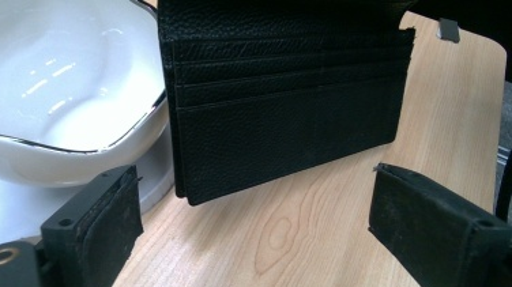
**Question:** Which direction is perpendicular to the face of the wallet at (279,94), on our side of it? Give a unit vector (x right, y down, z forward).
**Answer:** (0.56, 0.25, -0.79)

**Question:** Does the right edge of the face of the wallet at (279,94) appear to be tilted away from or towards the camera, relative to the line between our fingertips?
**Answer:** Away.

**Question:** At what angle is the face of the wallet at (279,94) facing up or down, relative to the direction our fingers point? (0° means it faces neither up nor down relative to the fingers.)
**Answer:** 3° down.

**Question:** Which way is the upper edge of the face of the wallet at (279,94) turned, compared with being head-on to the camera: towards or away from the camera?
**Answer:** Towards.

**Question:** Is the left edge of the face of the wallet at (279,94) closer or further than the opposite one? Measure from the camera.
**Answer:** Closer.

